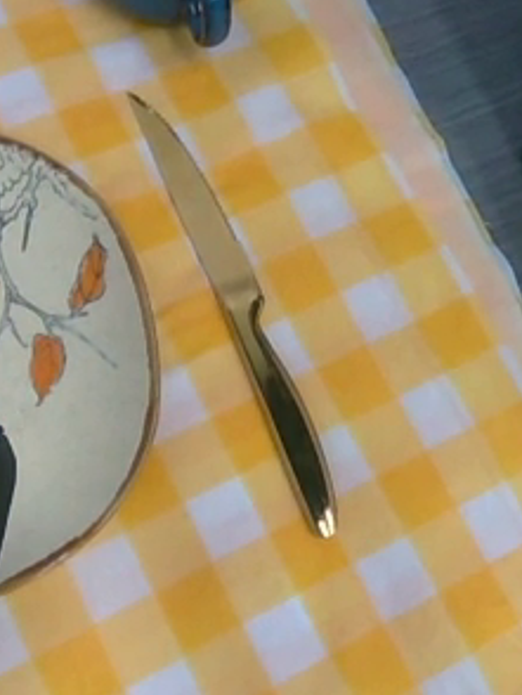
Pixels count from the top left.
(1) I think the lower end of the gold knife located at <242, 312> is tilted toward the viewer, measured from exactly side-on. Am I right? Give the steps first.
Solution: Ends: lower <337, 533>; upper <145, 87>
Axis, upper to lower (right, down, forward): [0.38, 0.89, -0.25]
Result: Yes.
